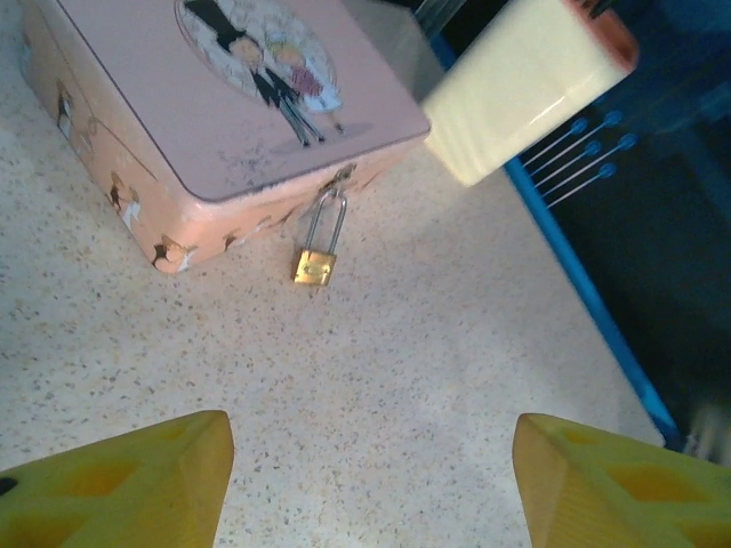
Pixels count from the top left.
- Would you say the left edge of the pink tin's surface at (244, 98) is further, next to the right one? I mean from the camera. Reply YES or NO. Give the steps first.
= Normal (right, down, forward): x=0.56, y=-0.41, z=-0.72
Result: NO
